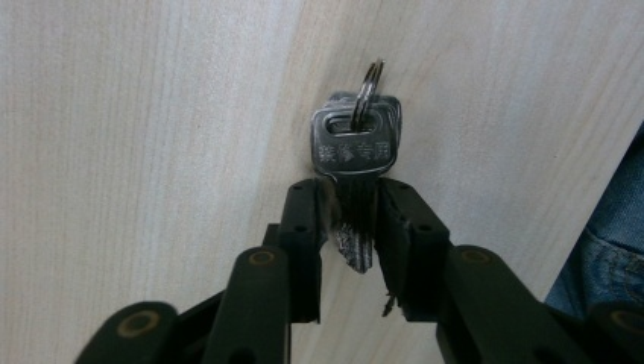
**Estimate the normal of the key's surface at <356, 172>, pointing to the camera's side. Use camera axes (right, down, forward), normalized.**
x=0.02, y=0.26, z=-0.96

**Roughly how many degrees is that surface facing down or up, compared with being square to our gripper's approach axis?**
2° up

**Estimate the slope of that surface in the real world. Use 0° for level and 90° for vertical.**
2°

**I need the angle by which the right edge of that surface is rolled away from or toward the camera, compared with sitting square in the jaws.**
1° away

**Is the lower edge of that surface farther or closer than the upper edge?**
farther

